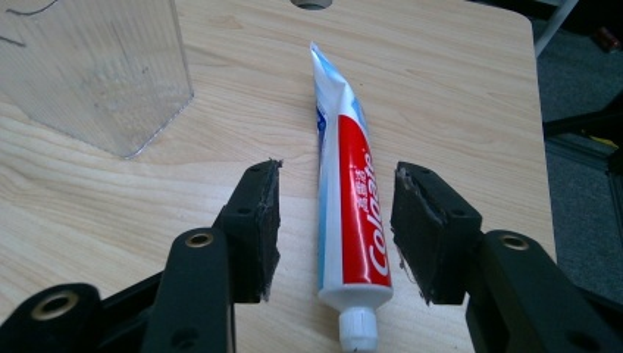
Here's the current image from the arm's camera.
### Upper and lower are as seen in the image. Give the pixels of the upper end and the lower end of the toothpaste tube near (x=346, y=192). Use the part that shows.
(x=330, y=40) and (x=363, y=352)

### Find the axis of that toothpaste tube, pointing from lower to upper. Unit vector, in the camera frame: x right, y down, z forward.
x=-0.03, y=-0.83, z=0.55

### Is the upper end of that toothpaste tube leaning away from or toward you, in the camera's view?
Away from me

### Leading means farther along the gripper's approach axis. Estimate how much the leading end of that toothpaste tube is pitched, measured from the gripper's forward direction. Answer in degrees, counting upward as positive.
39

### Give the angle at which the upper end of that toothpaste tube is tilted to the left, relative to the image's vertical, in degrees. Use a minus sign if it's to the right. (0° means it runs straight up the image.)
6

